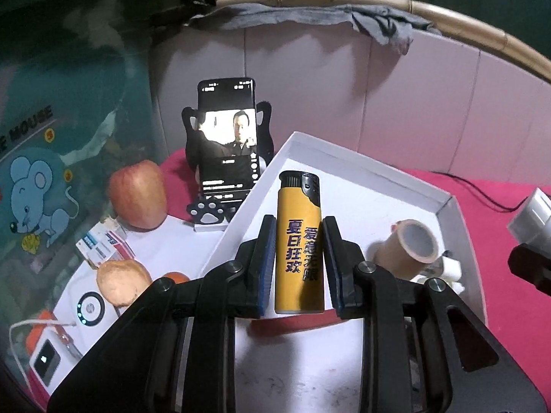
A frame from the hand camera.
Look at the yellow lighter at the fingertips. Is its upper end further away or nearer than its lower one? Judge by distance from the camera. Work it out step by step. Ends: upper (298,170); lower (299,314)
Axis, lower to upper (right, down, forward): x=0.04, y=-0.90, z=0.43
Result: further away
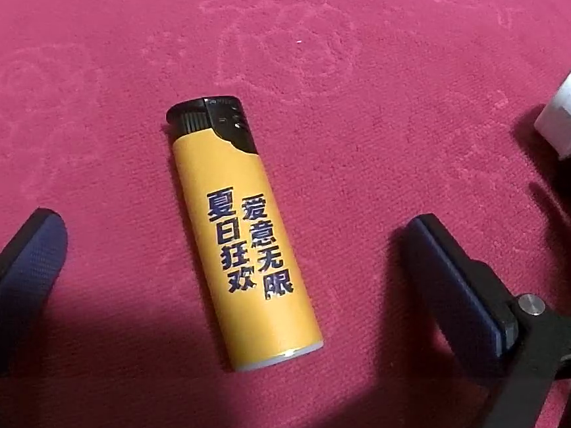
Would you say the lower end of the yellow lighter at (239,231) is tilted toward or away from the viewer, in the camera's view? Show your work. Ends: lower (279,362); upper (200,97)
Axis, upper to lower (right, down, forward): x=0.32, y=0.91, z=-0.27
Result: toward the viewer
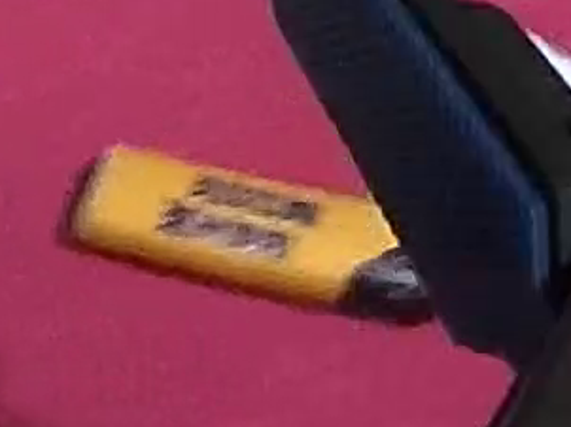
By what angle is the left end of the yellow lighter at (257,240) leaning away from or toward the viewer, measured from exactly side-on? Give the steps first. Ends: left (75,185); right (440,286)
Axis, right to left (right, down, forward): x=-0.95, y=-0.31, z=-0.07
Result: 3° toward the viewer
